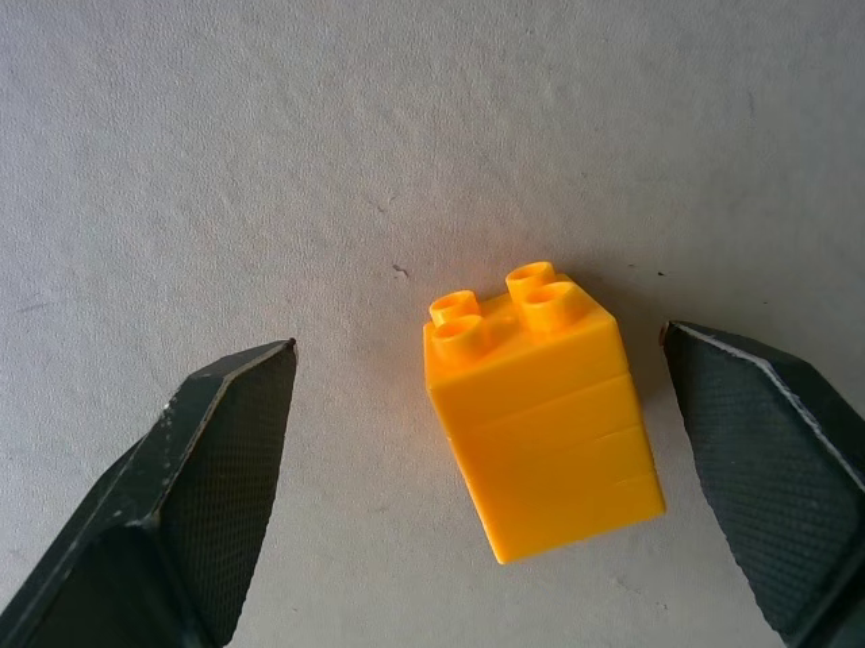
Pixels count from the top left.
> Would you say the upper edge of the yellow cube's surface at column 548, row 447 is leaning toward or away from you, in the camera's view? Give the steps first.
Normal (right, down, forward): x=-0.01, y=0.29, z=-0.96
Result: toward
